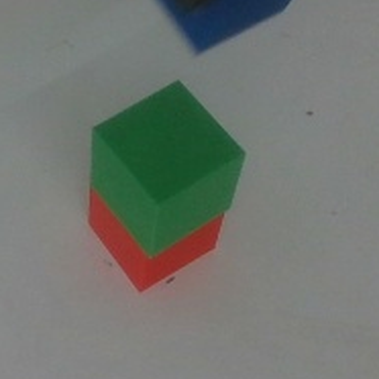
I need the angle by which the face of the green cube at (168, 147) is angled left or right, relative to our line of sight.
3° right
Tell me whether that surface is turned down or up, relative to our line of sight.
up
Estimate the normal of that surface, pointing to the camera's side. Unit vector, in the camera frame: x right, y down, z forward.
(0.06, -0.47, -0.88)
